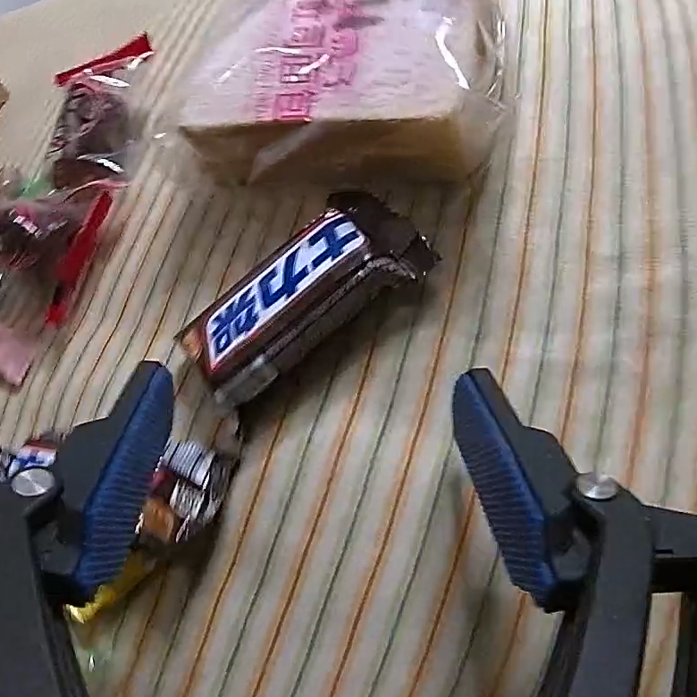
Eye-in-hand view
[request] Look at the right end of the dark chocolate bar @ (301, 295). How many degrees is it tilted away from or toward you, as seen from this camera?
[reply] Away by 2°.
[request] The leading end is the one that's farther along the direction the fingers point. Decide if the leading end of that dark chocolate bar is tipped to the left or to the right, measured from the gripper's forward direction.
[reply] Right.
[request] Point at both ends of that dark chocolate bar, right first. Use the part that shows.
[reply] (400, 209) and (202, 380)
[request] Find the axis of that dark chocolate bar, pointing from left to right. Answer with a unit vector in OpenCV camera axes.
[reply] [0.75, -0.66, 0.03]
